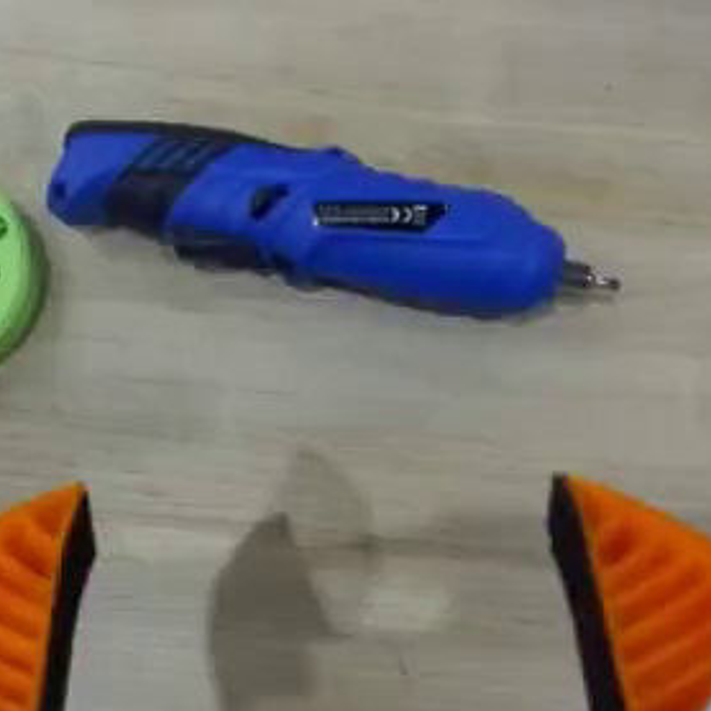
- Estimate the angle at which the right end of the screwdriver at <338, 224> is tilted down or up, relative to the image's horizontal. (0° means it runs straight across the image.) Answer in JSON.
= {"direction": "down", "degrees": 13}
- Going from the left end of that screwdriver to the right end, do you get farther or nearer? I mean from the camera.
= Nearer.
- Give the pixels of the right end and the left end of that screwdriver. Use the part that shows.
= <619, 291> and <53, 158>
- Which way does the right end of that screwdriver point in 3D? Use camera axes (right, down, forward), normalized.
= (0.96, 0.25, -0.11)
